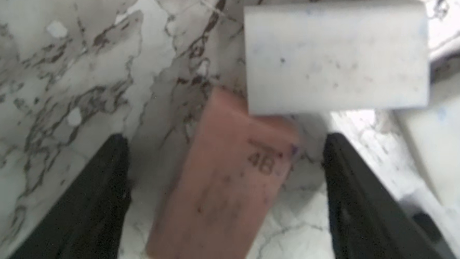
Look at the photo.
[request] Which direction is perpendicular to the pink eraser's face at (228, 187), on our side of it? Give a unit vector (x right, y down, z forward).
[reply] x=-0.01, y=0.52, z=-0.85
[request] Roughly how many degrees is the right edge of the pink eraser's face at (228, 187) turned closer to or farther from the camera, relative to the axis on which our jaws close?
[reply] closer to the camera by 2°
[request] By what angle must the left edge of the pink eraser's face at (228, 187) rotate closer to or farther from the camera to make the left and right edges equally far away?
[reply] turn it closer to the camera by 1°
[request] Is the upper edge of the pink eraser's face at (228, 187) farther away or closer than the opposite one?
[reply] closer
